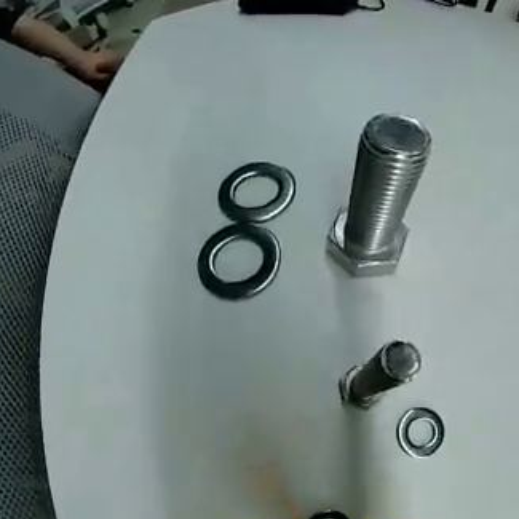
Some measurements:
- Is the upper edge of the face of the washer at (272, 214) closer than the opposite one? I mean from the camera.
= no
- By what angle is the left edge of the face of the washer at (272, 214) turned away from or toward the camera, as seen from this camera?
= 8° away from the camera
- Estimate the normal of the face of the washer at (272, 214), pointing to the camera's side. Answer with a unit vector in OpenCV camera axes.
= (-0.15, -0.46, -0.88)
